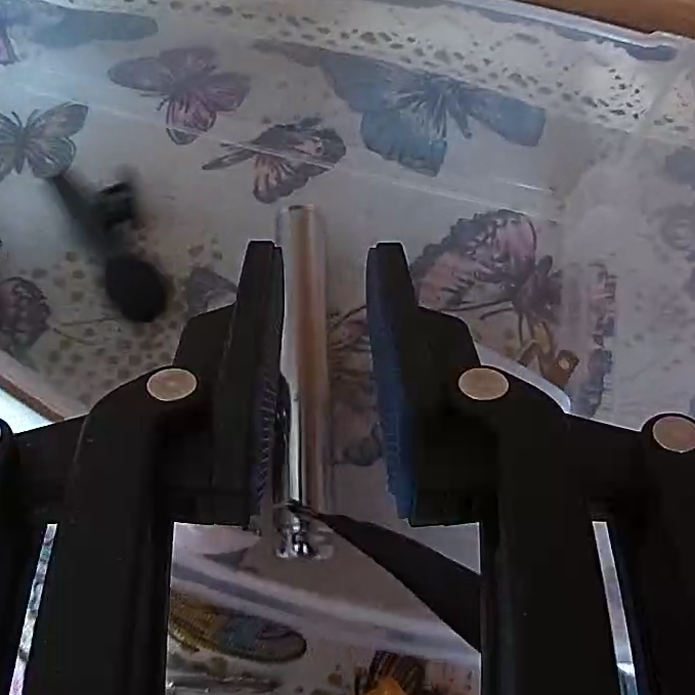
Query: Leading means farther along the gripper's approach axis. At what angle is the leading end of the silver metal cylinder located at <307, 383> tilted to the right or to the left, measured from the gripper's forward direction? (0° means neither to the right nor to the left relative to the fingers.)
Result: 1° left
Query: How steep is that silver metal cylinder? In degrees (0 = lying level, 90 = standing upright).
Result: 3°
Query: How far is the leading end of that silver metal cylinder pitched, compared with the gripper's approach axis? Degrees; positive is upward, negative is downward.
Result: 28
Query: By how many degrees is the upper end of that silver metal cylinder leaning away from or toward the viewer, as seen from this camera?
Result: 24° away
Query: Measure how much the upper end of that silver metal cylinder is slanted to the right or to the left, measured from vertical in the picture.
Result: 1° left
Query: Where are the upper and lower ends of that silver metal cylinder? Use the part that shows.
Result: <305, 205> and <309, 558>
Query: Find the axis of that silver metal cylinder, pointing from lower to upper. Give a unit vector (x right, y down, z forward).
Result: (-0.05, -0.90, 0.43)
